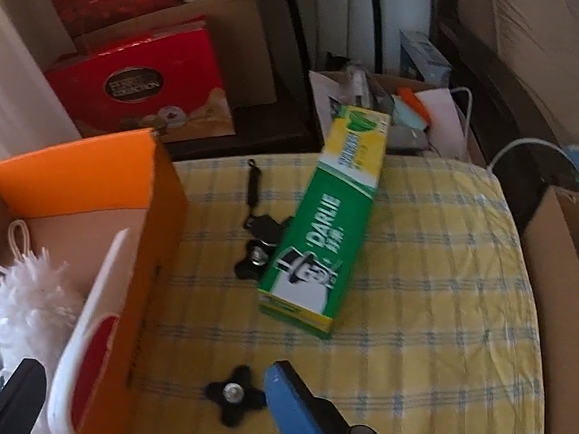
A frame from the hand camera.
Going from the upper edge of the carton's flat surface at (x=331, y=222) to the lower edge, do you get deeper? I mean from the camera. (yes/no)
no
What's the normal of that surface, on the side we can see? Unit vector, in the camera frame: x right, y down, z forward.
(-0.02, -0.62, -0.78)
